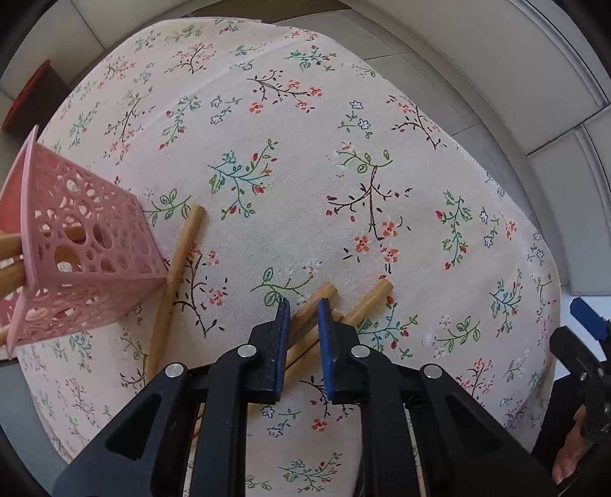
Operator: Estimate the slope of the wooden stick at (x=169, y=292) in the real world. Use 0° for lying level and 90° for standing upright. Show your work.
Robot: Ends: lower (x=151, y=382); upper (x=199, y=205)
Axis, upper to lower (right, down, forward): x=-0.33, y=0.94, z=-0.12
Up: x=0.05, y=-0.10, z=-0.99
Result: 0 degrees.
